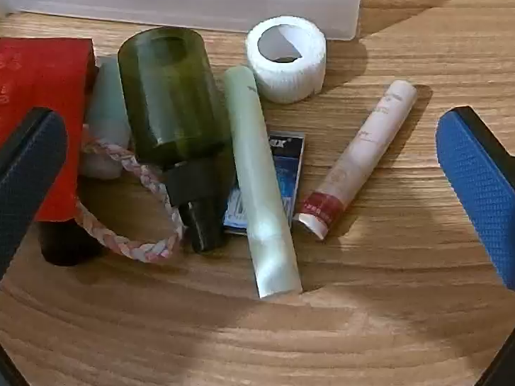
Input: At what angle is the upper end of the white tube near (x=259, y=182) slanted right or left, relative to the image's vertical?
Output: left by 11 degrees
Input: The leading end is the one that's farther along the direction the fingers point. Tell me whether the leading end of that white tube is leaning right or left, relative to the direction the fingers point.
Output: left
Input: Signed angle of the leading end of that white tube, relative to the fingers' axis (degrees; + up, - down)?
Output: 24
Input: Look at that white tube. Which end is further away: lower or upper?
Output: upper
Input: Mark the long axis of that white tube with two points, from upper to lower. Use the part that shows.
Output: (x=237, y=66) and (x=282, y=296)
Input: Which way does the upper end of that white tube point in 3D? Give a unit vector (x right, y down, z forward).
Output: [-0.17, -0.90, 0.41]
